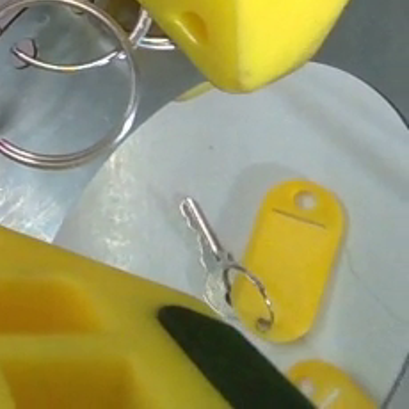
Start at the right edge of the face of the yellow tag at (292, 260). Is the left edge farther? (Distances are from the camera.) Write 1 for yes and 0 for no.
1

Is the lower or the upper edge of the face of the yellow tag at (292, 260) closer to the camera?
The lower edge.

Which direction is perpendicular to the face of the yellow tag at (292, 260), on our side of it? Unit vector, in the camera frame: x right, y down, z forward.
(-0.37, -0.32, -0.87)

